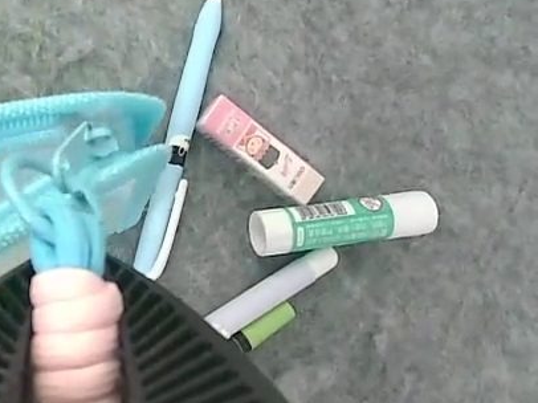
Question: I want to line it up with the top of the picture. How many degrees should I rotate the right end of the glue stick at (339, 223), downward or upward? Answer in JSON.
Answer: {"turn": "down", "degrees": 7}

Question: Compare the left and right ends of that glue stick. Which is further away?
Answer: Right

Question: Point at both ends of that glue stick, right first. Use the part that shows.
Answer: (438, 211) and (249, 234)

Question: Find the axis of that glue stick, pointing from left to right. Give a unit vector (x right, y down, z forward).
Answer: [0.92, -0.11, 0.39]

